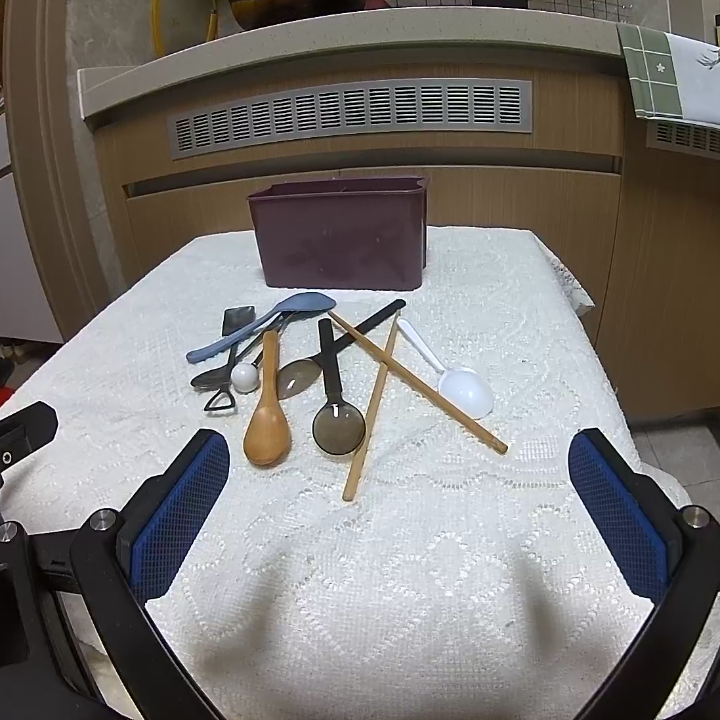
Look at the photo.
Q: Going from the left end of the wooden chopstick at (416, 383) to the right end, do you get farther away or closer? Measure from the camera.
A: closer
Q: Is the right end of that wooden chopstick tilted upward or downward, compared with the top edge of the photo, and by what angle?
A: downward by 38°
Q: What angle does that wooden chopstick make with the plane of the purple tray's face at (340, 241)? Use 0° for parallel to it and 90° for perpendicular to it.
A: 44°
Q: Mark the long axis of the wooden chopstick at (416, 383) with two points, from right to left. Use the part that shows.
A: (506, 451) and (327, 313)
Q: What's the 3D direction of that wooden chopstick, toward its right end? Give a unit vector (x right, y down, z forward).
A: x=0.54, y=0.46, z=-0.71
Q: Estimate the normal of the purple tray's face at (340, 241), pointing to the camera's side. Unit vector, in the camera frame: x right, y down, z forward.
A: x=-0.23, y=0.60, z=-0.77
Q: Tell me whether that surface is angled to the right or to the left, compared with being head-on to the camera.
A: to the left
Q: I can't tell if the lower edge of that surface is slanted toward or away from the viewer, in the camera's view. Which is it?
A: away from the viewer
